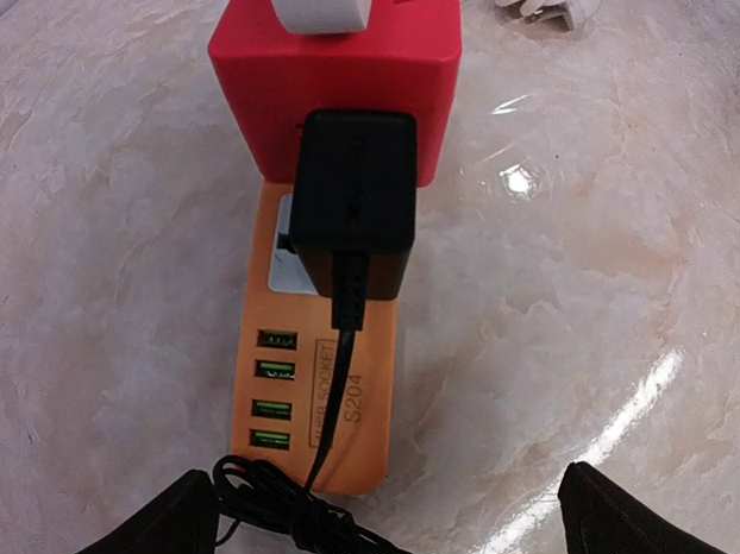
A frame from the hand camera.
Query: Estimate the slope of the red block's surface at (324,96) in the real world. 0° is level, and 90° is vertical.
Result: 87 degrees
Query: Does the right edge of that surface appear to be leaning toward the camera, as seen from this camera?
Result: Yep
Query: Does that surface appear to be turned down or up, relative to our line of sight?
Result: Down
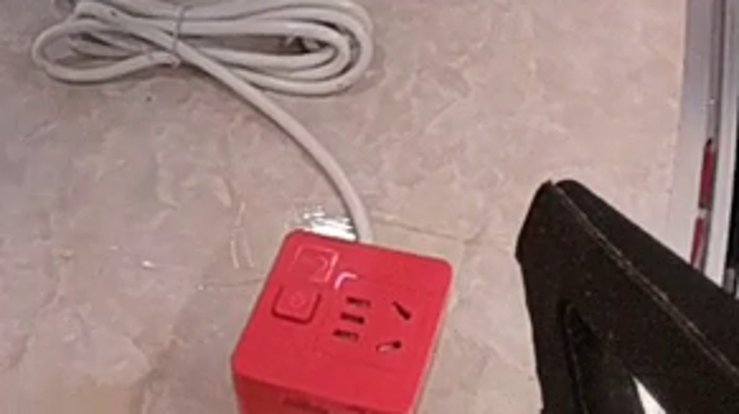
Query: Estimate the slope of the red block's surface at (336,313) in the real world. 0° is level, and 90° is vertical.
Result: 2 degrees
